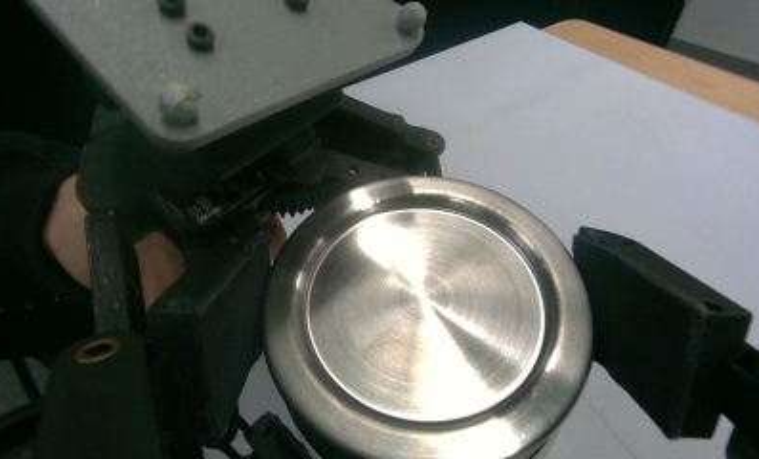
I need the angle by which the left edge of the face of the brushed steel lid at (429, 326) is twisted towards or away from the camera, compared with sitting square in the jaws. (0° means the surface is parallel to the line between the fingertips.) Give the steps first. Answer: Normal (right, down, forward): (-0.04, -0.51, -0.86)
Line between the fingertips: (1.00, 0.01, 0.00)
Result: Away from the camera by 2°
